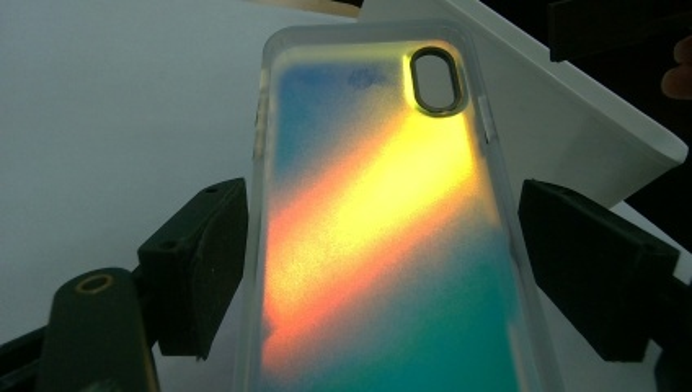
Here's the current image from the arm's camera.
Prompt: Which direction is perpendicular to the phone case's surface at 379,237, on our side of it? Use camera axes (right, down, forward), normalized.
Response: (0.00, -0.46, -0.89)

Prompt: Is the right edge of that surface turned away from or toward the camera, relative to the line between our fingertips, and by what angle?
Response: 0°.

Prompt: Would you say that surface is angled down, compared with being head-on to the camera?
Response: No.

